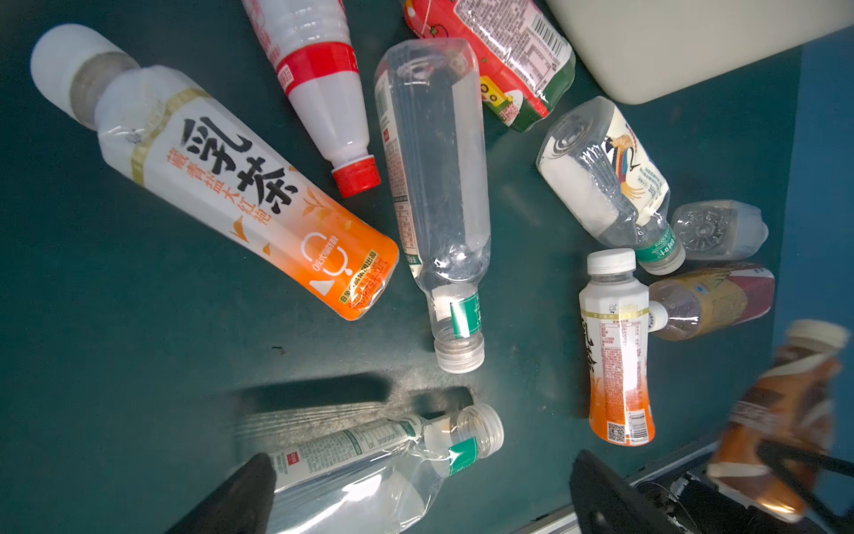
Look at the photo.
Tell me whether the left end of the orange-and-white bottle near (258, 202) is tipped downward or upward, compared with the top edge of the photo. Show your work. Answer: Ends: left (33, 46); right (382, 290)
Result: up
